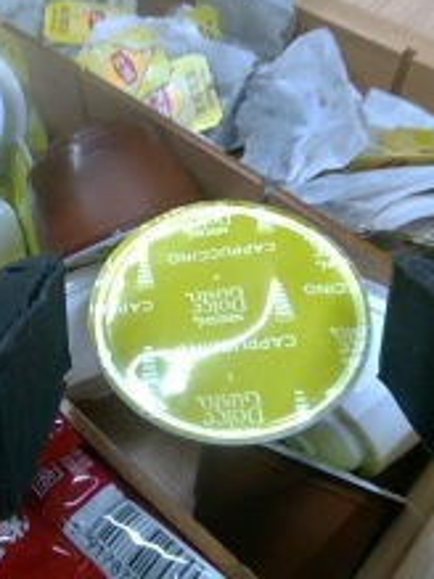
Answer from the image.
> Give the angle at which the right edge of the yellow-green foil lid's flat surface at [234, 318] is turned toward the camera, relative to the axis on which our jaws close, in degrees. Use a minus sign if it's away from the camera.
4
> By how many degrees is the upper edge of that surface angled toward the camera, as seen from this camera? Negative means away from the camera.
-30
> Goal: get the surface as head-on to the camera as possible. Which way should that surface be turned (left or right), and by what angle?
turn it left by 2 degrees
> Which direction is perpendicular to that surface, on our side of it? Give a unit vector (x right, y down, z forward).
(0.00, -0.54, -0.84)
